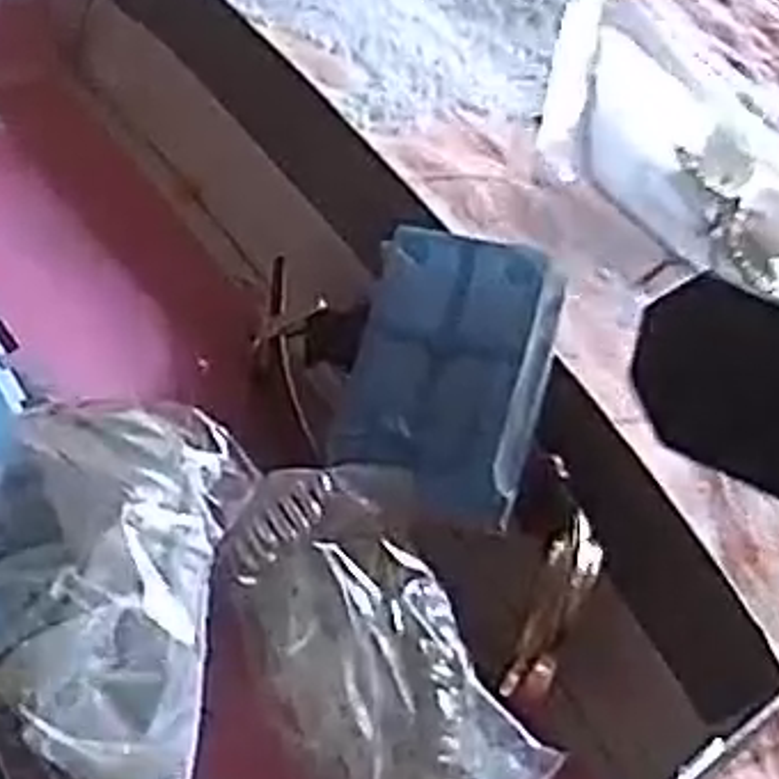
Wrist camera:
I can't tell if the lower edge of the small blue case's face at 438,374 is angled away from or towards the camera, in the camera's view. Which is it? towards
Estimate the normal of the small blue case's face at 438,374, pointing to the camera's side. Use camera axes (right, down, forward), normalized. [-0.11, -0.40, -0.91]
